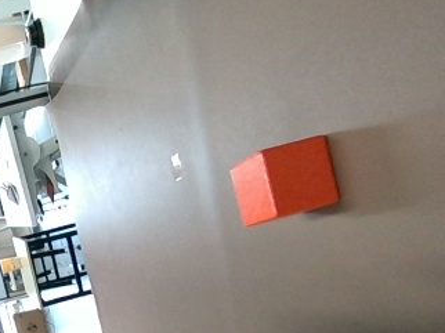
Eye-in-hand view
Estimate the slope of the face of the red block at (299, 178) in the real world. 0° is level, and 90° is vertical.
84°
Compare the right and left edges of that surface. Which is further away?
The right edge
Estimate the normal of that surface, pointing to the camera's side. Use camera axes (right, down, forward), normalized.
(0.32, -0.16, -0.93)
